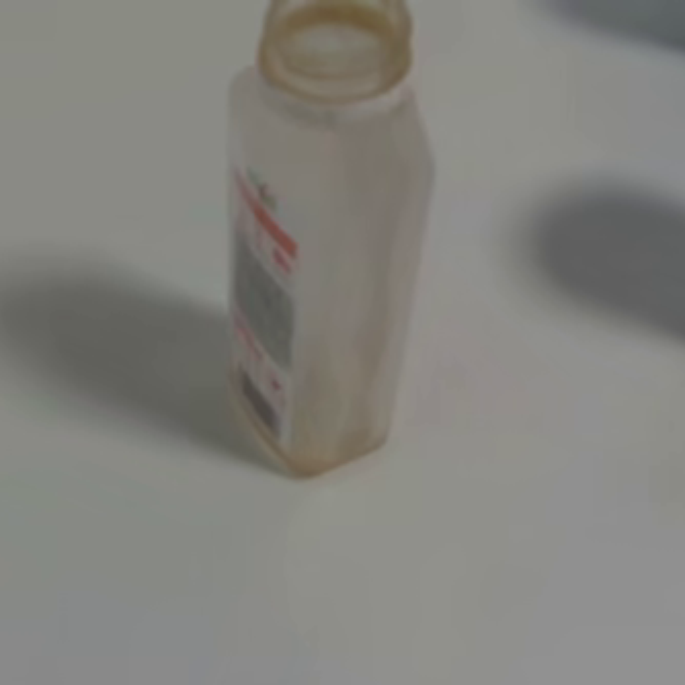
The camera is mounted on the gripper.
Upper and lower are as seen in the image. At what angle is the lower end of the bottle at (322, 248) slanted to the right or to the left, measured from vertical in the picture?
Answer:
left by 3 degrees
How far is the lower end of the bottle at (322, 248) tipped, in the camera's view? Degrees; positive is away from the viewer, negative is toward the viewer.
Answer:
42
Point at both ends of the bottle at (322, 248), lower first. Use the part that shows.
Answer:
(312, 475) and (334, 0)
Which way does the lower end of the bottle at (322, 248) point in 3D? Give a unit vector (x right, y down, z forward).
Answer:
(-0.04, 0.71, 0.70)
